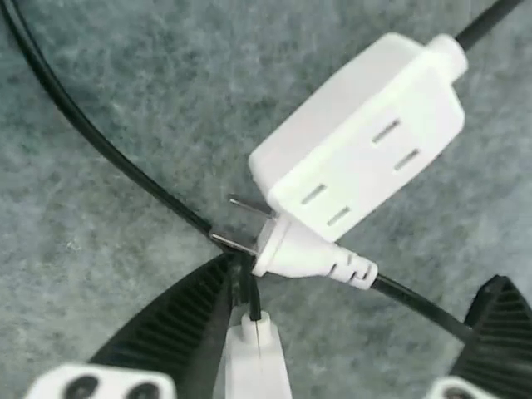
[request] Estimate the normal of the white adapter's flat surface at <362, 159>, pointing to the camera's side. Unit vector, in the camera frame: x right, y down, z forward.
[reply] [0.07, 0.46, -0.89]
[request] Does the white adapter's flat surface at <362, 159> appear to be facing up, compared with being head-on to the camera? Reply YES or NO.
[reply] NO
